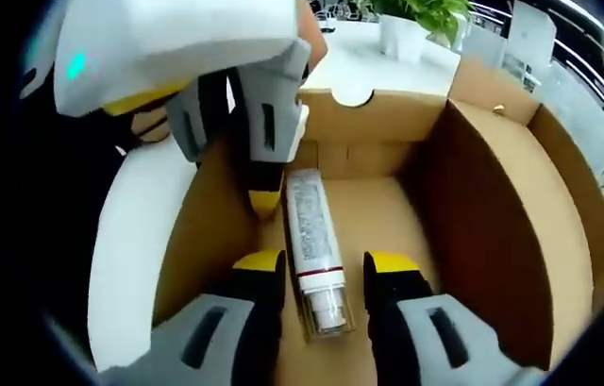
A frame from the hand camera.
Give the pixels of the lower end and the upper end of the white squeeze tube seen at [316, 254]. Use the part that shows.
[332, 335] and [302, 170]
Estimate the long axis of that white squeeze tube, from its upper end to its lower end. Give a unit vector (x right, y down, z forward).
x=0.12, y=0.83, z=-0.55
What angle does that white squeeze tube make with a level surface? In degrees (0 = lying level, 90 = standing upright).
3 degrees
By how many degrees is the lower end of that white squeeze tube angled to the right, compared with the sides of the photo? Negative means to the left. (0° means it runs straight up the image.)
10
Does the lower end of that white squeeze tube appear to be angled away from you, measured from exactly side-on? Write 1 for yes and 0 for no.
0
